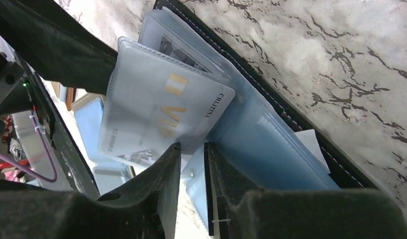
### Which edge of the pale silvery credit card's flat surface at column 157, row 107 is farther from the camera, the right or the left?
the left edge

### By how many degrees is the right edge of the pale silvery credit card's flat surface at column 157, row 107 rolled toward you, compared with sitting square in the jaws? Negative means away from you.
5

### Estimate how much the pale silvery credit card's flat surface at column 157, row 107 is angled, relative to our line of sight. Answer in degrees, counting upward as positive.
-41

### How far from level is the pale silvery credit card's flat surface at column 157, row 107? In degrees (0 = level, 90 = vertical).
43°

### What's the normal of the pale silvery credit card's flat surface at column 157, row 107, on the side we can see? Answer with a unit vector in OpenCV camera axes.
x=-0.10, y=0.67, z=-0.74

